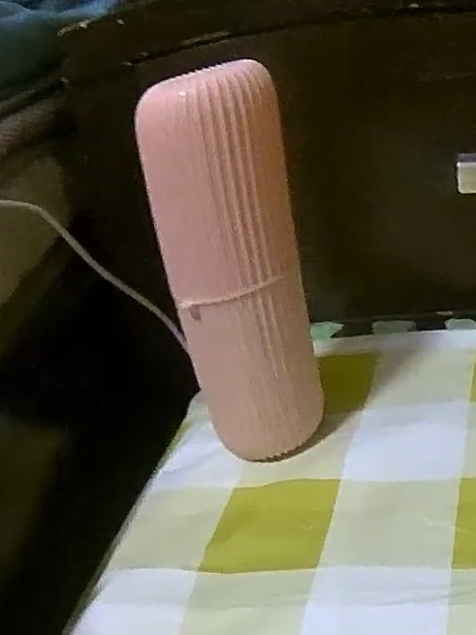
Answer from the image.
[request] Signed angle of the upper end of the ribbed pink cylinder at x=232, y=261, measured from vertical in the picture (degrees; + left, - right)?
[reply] 11
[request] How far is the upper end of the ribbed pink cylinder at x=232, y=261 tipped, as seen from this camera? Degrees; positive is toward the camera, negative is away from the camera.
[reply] 21
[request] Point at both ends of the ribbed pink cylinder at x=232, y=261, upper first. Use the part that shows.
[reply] x=202, y=69 and x=277, y=456
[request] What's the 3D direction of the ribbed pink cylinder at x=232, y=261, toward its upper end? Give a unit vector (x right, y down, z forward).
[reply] (-0.24, -0.89, -0.40)
